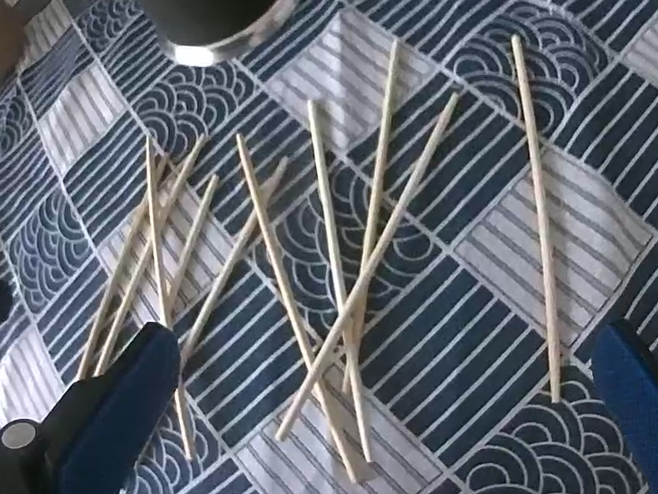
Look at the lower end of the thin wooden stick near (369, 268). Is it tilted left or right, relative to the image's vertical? left
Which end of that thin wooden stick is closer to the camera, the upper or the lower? the lower end
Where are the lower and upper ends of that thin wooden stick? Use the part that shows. (279, 440) and (458, 92)
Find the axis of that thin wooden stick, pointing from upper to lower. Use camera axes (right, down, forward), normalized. x=-0.47, y=0.86, z=-0.20
